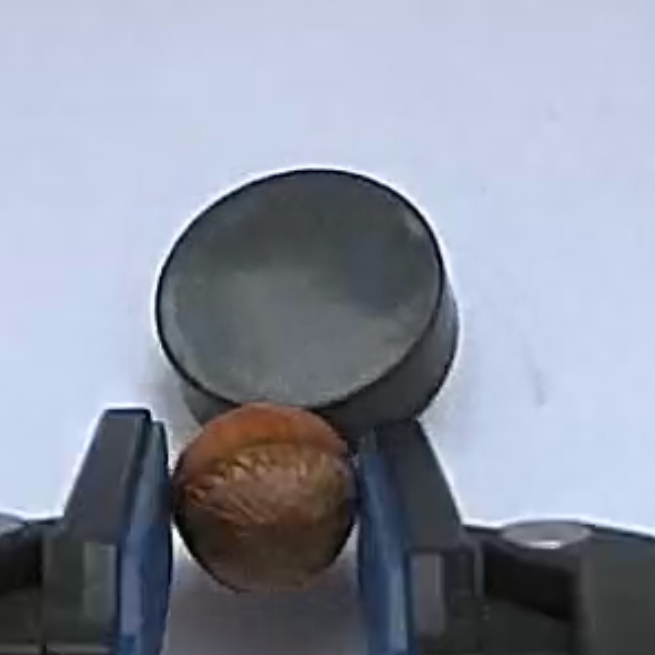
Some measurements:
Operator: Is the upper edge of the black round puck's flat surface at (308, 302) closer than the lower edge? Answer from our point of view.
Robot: no
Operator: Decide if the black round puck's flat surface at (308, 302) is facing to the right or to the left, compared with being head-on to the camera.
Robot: left
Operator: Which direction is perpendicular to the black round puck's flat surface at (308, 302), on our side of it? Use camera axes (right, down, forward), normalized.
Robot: x=-0.11, y=-0.70, z=-0.71
